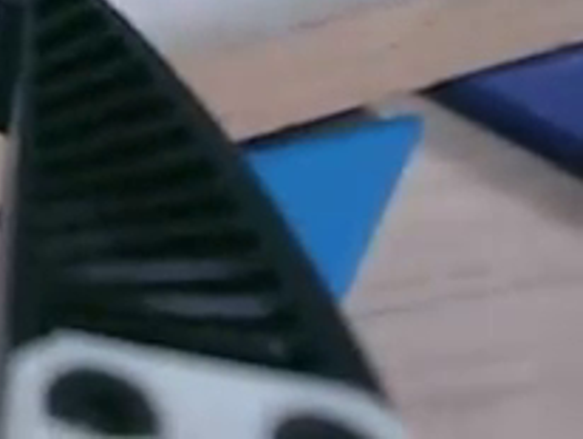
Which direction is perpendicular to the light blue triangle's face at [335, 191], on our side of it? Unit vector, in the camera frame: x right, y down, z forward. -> [0.32, -0.04, -0.95]
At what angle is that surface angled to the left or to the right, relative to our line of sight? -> 20 degrees right.
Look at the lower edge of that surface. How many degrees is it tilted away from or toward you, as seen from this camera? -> 4 degrees toward.
